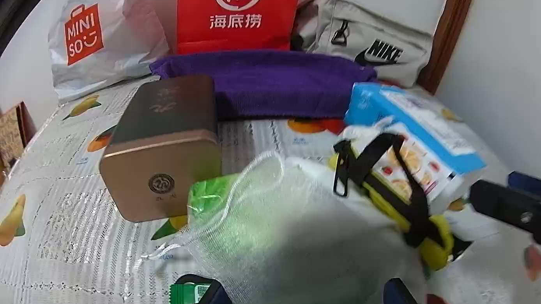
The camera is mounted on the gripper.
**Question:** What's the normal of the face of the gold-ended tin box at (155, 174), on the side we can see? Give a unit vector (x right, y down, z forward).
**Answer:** (0.24, 0.56, -0.80)

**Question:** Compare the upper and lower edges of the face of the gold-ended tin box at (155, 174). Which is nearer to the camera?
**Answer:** the upper edge

